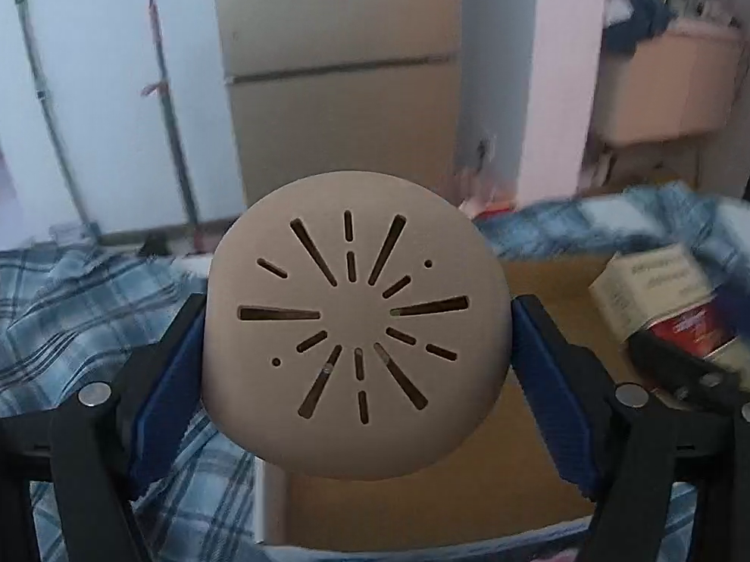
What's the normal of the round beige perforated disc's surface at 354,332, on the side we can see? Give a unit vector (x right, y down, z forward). [0.08, -0.31, -0.95]
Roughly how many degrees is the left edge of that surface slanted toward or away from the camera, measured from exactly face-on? 2 degrees toward
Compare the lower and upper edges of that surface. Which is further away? upper
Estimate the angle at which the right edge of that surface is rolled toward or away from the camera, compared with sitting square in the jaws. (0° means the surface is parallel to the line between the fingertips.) 3 degrees away
